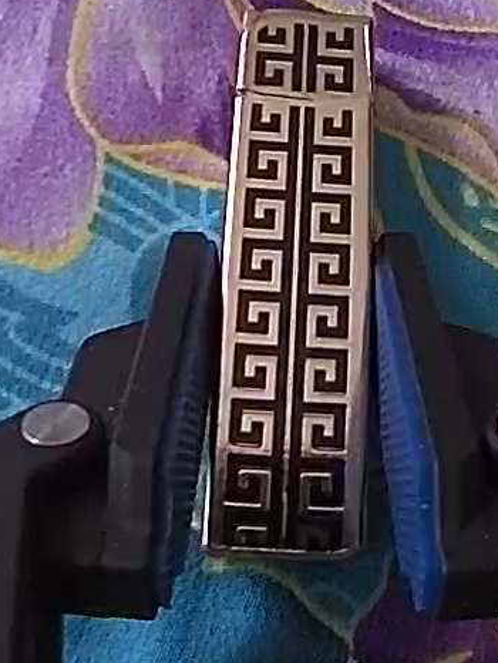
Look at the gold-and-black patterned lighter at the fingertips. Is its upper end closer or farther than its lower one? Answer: Farther.
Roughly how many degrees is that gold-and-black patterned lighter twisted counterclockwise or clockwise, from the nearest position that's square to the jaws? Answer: Clockwise by 3°.
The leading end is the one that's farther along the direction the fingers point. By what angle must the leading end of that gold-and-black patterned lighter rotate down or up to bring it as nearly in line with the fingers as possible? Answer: Turn it down by 47°.
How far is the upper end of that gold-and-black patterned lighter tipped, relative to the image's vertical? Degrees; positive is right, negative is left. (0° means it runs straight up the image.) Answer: 2
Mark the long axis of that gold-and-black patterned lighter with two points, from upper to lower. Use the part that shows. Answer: 300,11 and 283,556
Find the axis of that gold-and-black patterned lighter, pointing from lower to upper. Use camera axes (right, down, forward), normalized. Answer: (0.04, -0.99, 0.14)
